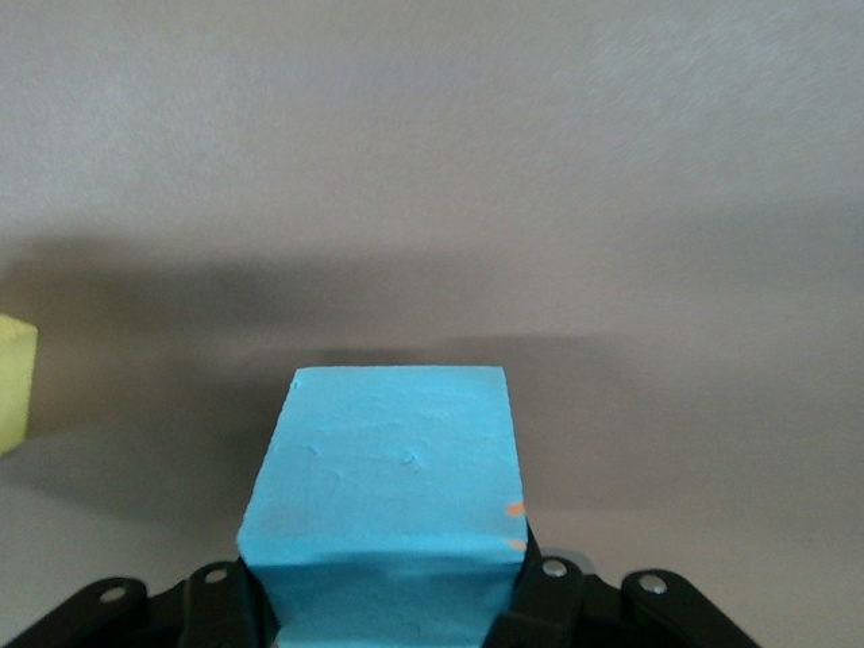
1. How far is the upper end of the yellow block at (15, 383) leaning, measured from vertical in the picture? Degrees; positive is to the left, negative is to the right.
-2
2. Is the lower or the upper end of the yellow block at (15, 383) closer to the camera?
The upper end
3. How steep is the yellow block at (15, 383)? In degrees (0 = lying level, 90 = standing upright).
6 degrees
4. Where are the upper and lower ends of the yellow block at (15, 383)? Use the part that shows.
(18, 315) and (12, 453)
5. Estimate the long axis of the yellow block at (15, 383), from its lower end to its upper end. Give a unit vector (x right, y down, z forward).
[0.34, -0.86, -0.38]
